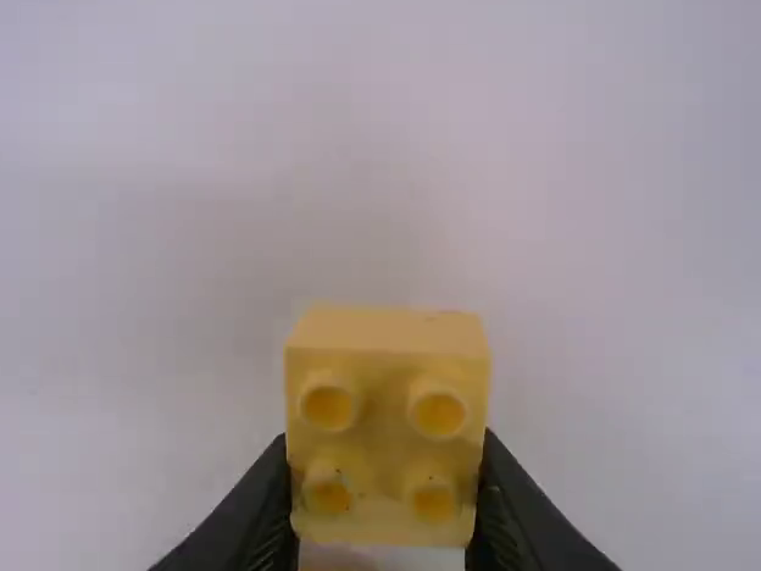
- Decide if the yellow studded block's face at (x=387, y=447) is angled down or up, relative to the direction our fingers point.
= up
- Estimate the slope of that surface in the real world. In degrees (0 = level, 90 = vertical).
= 2°
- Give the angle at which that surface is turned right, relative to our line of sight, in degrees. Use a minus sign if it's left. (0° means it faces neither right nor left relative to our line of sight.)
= -1
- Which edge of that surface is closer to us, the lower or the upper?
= the upper edge
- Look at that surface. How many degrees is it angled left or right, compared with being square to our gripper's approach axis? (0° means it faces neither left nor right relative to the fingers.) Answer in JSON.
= {"direction": "left", "degrees": 2}
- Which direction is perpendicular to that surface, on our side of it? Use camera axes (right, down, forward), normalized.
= x=-0.04, y=0.16, z=-0.99
